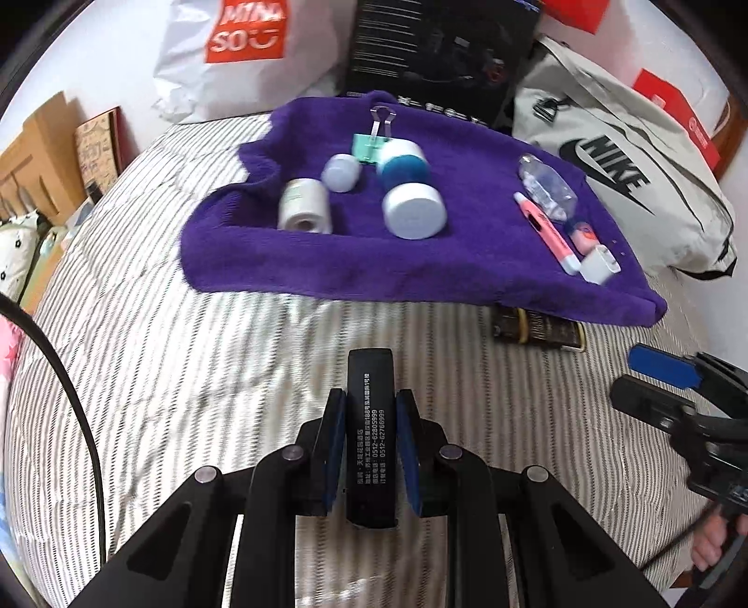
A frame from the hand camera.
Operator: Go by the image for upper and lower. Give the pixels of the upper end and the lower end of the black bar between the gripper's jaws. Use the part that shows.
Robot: <373, 348> and <371, 529>
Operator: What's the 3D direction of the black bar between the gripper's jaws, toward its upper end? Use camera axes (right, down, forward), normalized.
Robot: x=0.01, y=-0.83, z=0.56
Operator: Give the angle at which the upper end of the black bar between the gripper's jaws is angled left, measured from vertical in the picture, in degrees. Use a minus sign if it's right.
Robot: -1
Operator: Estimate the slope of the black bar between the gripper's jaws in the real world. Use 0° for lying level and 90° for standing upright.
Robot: 2°
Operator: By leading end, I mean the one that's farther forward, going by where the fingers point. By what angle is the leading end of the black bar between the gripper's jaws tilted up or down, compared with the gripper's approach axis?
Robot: Up by 45°
